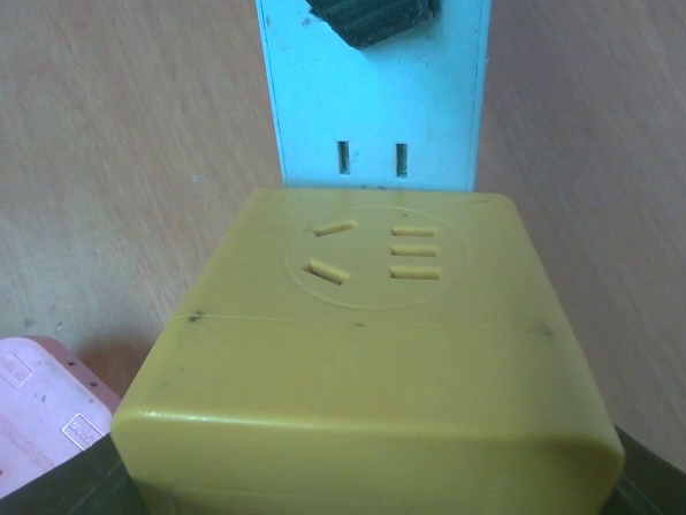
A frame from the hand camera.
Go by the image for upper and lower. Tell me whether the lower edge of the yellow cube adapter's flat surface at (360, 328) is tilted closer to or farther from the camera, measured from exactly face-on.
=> Closer.
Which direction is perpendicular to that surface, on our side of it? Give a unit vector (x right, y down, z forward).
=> [-0.01, -0.83, -0.56]
